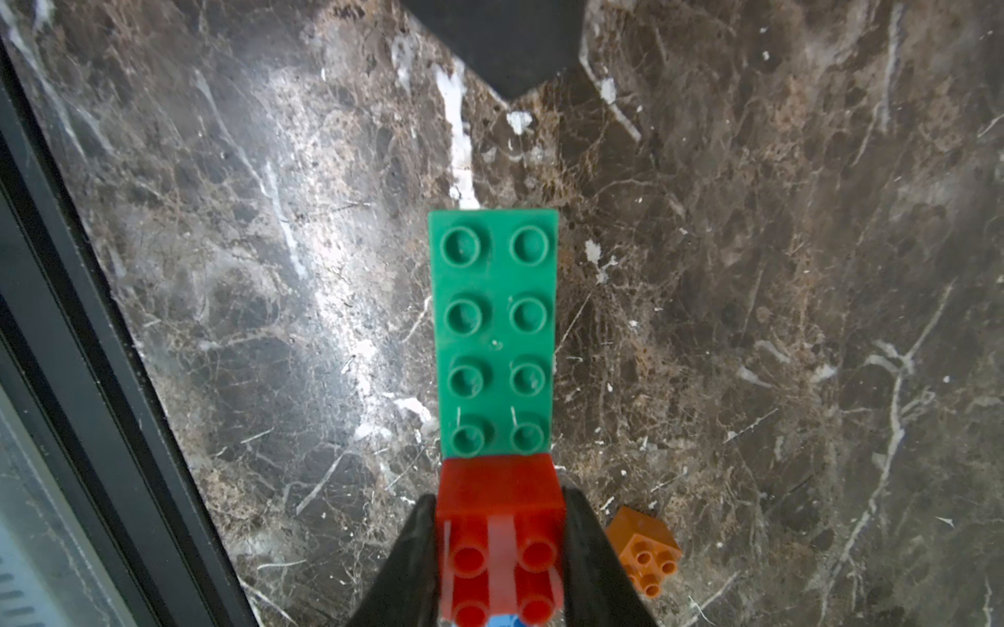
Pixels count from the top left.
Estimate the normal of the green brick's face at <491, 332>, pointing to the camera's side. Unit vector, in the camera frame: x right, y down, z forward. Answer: [0.09, 0.25, -0.96]
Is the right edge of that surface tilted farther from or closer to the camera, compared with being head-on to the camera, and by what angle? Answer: farther from the camera by 4 deg
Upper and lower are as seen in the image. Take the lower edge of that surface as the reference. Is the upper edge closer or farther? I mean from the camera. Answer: closer
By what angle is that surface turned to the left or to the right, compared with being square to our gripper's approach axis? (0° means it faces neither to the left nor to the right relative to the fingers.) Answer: to the right by 5 deg
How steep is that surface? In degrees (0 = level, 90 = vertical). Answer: 1 deg
